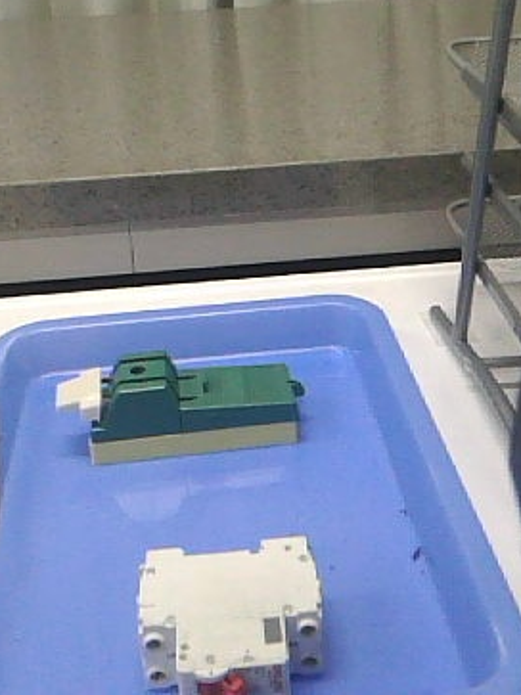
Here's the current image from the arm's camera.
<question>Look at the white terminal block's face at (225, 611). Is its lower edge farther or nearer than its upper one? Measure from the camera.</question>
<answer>Nearer</answer>
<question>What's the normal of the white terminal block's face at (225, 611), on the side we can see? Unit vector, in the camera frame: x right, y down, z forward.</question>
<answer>x=-0.05, y=-0.84, z=-0.55</answer>
